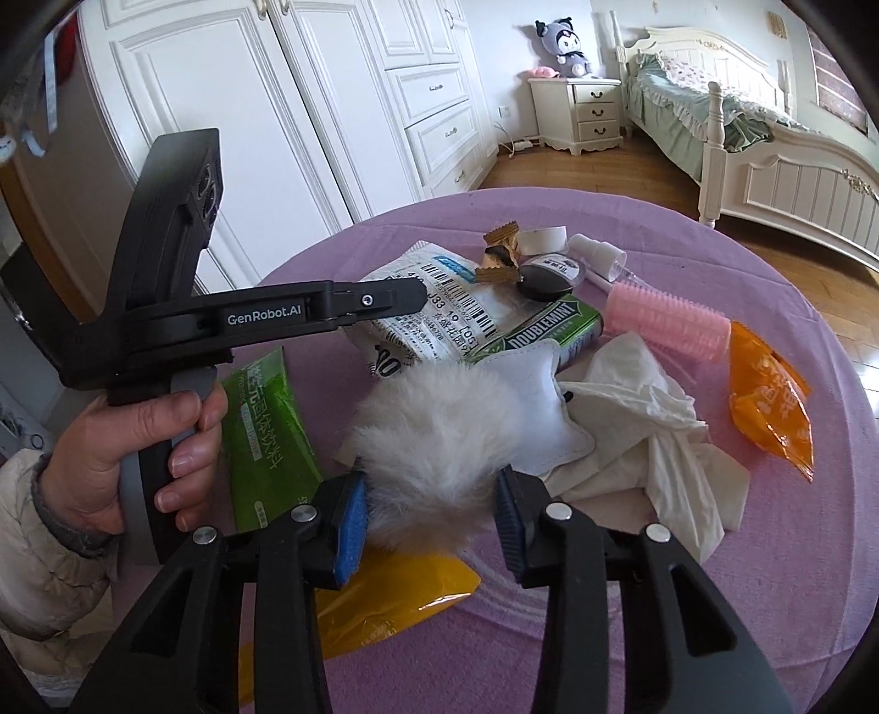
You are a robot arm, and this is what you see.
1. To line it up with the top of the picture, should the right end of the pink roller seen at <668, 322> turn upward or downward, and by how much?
turn it 20° up
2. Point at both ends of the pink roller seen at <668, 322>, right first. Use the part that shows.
<728, 346> and <607, 302>
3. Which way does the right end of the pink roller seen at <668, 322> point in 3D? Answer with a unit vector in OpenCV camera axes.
x=0.80, y=0.31, z=-0.52
